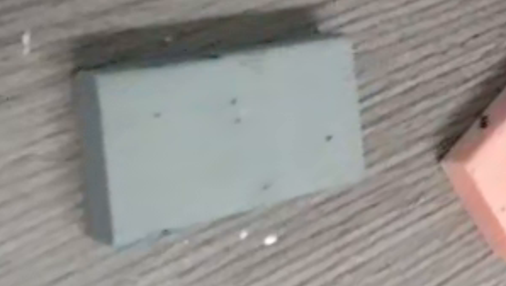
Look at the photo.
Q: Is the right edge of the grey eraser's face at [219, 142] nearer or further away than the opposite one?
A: further away
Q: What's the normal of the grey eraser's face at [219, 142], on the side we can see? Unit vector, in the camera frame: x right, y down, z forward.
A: [0.50, 0.06, -0.86]
